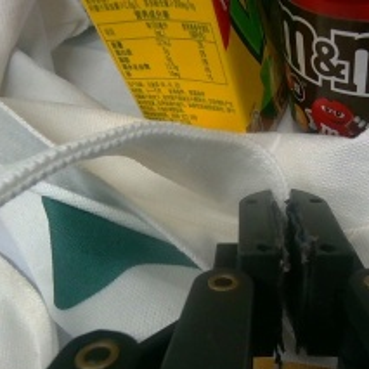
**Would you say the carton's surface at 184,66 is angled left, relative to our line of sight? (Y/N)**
Y

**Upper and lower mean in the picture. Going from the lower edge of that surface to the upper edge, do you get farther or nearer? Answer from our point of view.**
nearer

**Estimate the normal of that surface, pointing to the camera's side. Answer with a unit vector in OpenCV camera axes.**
x=-0.38, y=0.77, z=-0.51

